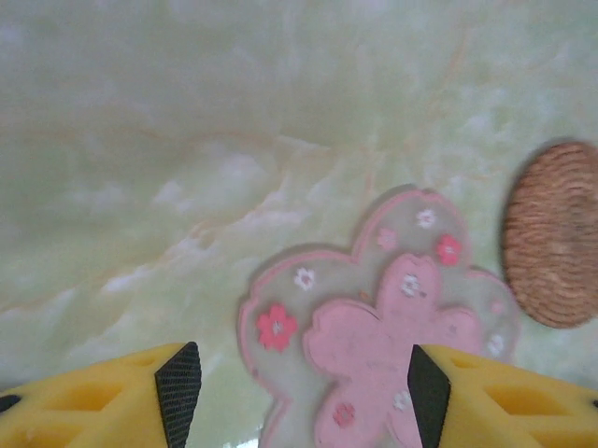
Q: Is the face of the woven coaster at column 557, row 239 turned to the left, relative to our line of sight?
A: nope
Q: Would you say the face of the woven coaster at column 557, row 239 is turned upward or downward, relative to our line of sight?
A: down
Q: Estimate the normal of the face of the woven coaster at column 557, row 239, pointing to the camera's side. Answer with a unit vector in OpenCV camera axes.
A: (0.37, 0.08, -0.93)
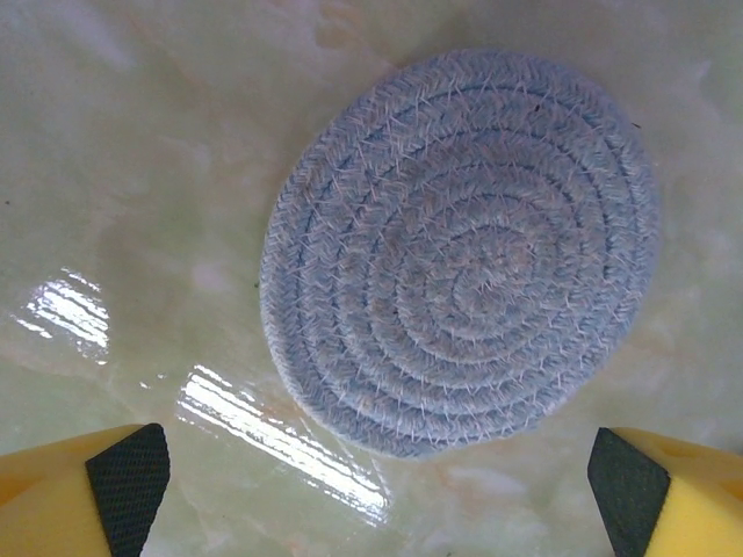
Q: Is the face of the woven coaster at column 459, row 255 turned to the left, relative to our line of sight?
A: nope
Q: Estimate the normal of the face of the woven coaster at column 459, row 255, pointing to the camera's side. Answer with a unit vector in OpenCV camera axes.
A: (0.20, 0.32, -0.93)
